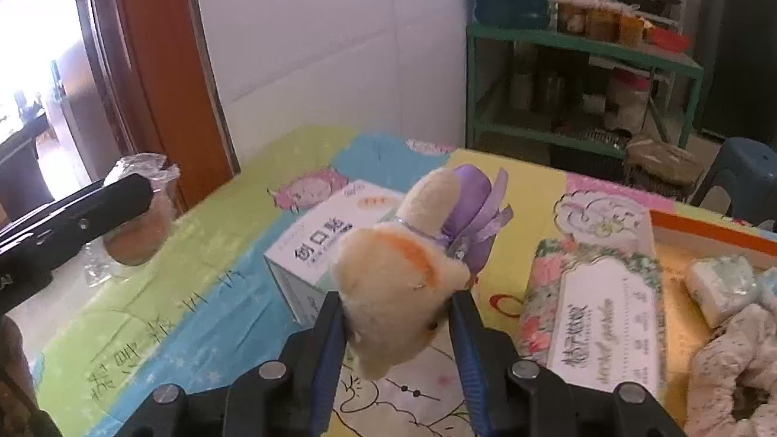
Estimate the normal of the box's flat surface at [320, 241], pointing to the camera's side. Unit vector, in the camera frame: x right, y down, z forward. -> x=-0.12, y=-0.73, z=-0.67
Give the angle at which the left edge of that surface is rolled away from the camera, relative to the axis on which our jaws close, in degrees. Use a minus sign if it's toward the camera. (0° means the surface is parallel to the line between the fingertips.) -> 6
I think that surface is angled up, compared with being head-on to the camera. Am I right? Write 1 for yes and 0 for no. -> 1
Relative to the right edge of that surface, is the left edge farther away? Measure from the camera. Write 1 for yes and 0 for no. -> 1
